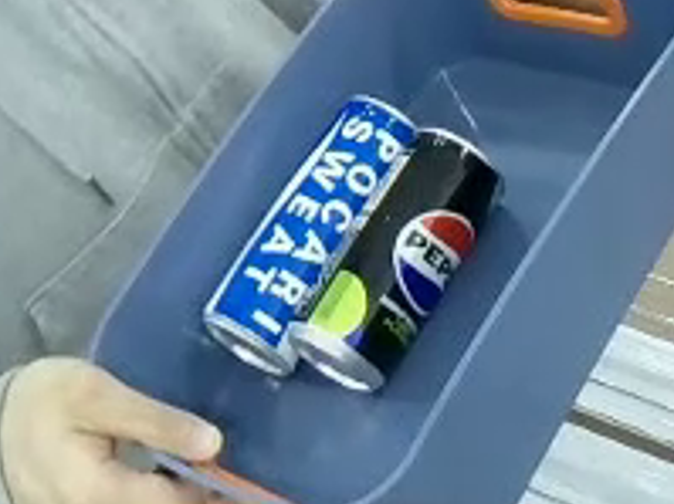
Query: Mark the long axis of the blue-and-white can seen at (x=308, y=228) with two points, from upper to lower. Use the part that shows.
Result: (x=389, y=105) and (x=231, y=353)
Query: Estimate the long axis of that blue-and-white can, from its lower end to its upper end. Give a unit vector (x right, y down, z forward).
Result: x=0.50, y=-0.80, z=0.32
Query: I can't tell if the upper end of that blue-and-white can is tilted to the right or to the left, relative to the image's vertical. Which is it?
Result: right
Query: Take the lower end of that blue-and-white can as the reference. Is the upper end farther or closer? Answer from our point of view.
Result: farther
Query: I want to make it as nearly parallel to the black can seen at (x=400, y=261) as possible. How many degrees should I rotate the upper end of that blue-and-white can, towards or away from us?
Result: turn it towards us by 4°
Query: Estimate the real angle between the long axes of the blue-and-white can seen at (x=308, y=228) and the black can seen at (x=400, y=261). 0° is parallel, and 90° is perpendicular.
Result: 5°
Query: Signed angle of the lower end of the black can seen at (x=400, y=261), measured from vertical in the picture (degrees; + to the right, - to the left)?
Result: -32
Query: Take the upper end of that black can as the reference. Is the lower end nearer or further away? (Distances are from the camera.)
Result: nearer
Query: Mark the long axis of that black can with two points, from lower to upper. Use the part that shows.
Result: (x=328, y=378) and (x=475, y=146)
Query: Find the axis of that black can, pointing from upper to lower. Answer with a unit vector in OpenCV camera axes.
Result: x=-0.53, y=0.81, z=-0.24
